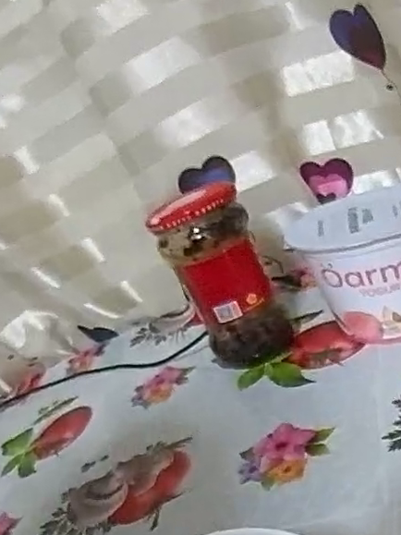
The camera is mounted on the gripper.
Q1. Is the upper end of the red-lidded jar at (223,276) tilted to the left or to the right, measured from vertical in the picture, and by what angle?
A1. 23 deg to the left

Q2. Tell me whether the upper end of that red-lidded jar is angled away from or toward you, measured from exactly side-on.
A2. toward me

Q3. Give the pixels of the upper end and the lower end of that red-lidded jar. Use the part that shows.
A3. (187,192) and (259,362)

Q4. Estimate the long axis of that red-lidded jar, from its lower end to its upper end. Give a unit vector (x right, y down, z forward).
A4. x=-0.38, y=-0.88, z=-0.29

